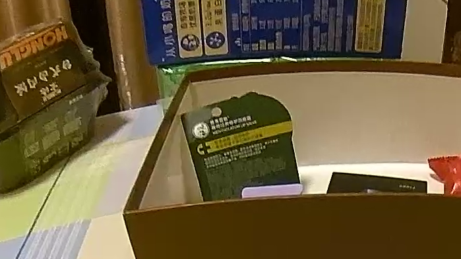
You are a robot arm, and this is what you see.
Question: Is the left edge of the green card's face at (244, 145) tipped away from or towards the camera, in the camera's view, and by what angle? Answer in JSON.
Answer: {"direction": "towards", "degrees": 17}

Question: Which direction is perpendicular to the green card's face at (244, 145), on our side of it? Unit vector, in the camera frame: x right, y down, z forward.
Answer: [0.26, -0.09, -0.96]

